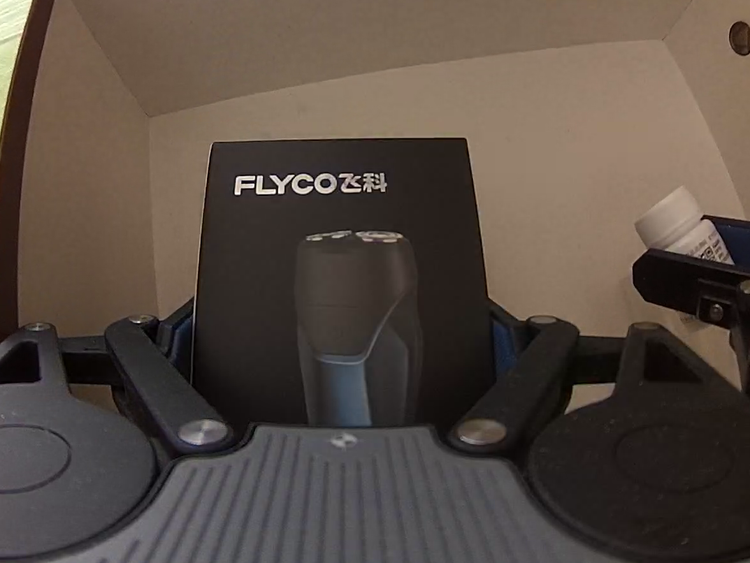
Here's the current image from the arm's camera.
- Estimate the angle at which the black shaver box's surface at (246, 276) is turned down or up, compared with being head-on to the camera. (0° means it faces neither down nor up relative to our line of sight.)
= Up by 13°
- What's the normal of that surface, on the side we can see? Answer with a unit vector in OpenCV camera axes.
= (0.07, -0.22, -0.97)
